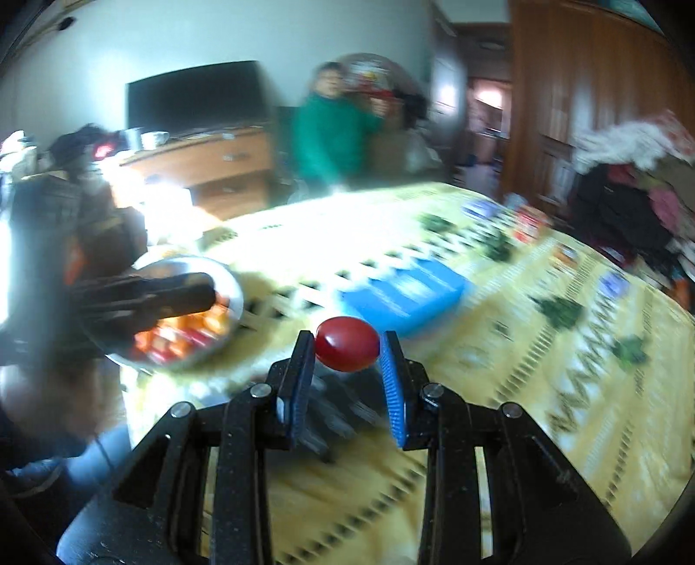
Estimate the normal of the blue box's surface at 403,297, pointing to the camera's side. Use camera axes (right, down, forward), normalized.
x=0.04, y=-0.79, z=-0.61
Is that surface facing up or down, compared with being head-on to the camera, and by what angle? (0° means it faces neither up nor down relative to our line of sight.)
50° up
